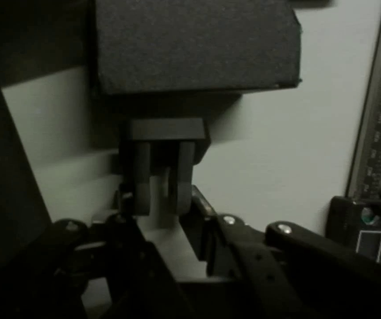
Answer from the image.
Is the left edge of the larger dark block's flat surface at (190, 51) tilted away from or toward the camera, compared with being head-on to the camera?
Toward.
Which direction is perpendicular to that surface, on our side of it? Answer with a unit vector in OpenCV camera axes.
(0.30, 0.11, -0.95)
